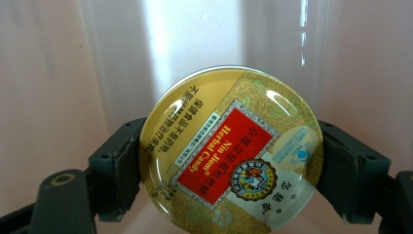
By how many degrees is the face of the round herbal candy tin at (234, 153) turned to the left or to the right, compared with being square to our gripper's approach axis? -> 1 deg left.
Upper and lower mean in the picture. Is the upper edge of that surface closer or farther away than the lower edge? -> Closer.
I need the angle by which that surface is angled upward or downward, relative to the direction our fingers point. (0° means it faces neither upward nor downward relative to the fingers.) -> 5 deg up.
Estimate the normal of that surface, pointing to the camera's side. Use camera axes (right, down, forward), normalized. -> x=-0.01, y=0.22, z=-0.98
